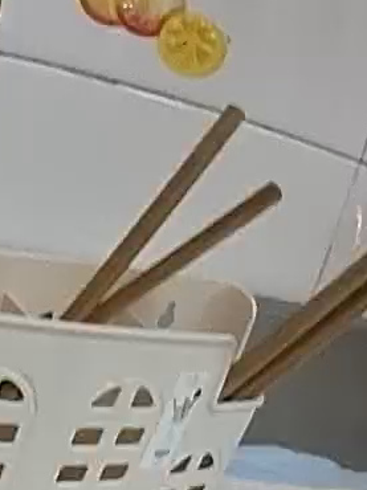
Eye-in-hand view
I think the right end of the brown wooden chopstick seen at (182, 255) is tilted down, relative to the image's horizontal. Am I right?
No

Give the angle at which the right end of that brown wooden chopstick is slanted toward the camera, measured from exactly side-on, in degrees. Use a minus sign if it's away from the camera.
10

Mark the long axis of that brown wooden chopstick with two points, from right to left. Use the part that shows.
(279, 188) and (85, 323)

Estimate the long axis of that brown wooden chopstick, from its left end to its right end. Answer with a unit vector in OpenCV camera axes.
[0.81, -0.56, -0.16]

